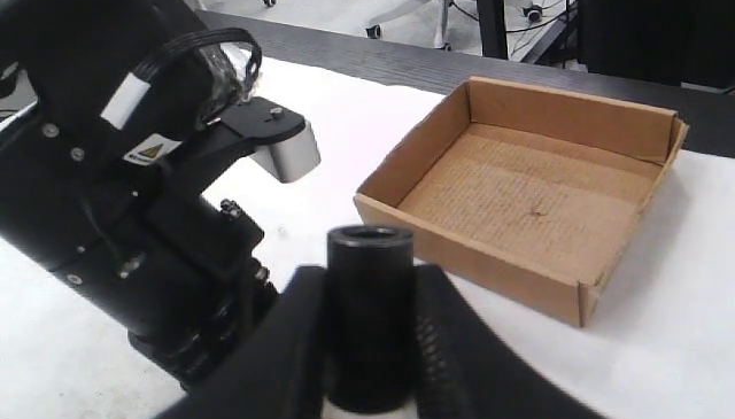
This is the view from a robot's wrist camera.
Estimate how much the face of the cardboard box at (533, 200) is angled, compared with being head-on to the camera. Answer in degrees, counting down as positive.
-45
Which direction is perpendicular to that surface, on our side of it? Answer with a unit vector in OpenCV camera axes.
(-0.23, -0.70, -0.68)
